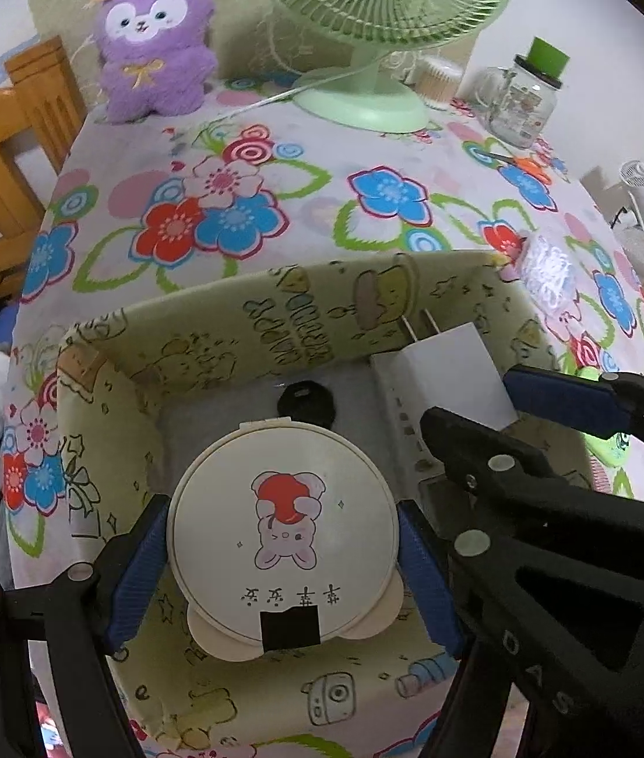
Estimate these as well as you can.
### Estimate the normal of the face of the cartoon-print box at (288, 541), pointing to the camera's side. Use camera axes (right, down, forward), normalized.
(0.15, -0.46, -0.88)

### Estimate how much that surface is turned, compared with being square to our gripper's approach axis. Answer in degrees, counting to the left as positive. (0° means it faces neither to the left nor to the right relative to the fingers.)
-2

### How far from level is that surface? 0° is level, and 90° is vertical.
7 degrees

